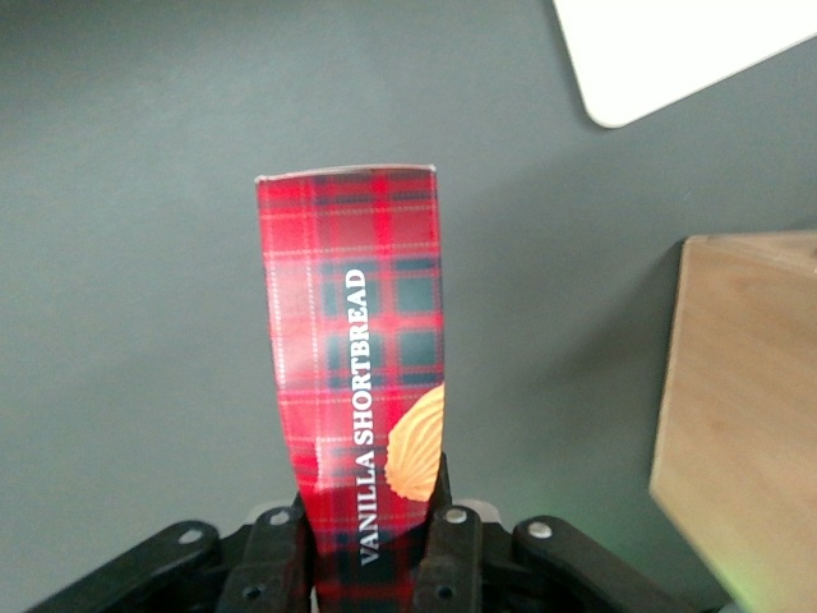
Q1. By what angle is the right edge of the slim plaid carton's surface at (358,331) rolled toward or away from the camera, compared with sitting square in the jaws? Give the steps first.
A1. Normal (right, down, forward): [0.05, 0.13, -0.99]
Line between the fingertips: [1.00, -0.01, 0.00]
Result: Away from the camera by 3°.

